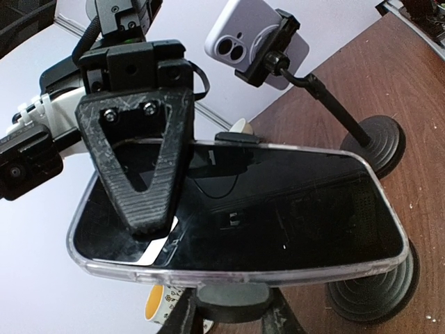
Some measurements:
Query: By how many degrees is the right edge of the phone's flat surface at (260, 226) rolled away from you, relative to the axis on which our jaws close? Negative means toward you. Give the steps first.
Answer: Normal (right, down, forward): (0.07, -0.71, -0.70)
Line between the fingertips: (1.00, 0.00, -0.03)
Result: 5
